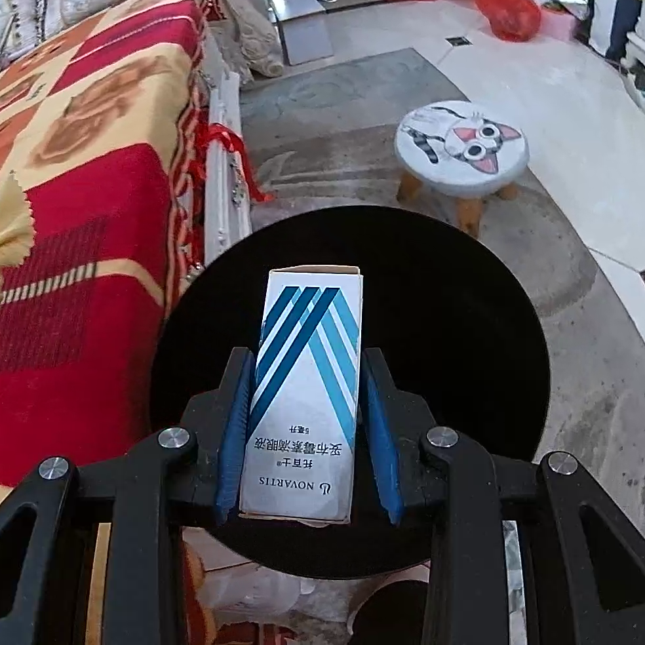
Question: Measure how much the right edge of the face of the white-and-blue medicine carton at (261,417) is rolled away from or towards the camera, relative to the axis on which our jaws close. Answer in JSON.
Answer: {"direction": "towards", "degrees": 7}

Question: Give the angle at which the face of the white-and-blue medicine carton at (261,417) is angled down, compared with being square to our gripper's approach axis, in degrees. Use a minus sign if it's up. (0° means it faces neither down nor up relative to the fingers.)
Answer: -44

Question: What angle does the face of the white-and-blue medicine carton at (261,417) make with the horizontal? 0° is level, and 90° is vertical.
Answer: 9°

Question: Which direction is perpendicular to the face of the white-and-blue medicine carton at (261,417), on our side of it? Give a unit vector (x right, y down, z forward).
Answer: x=-0.06, y=-0.34, z=-0.94

